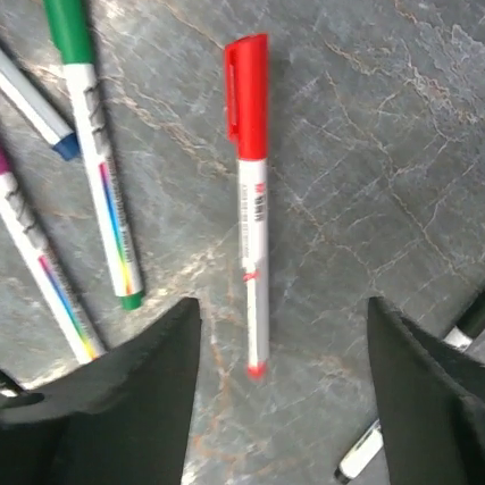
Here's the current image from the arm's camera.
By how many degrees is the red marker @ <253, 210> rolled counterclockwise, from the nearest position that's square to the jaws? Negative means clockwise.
0
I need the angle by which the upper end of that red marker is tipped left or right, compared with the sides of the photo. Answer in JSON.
{"direction": "left", "degrees": 3}
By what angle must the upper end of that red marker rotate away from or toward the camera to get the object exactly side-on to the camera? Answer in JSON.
{"turn": "away", "degrees": 30}
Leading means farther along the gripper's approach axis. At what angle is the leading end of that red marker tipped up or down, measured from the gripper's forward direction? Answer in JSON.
{"direction": "up", "degrees": 71}
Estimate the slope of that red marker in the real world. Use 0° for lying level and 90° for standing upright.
12 deg
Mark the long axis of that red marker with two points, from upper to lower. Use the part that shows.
<245, 34> and <260, 377>
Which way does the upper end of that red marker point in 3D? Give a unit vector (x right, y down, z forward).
(-0.05, -0.86, -0.50)
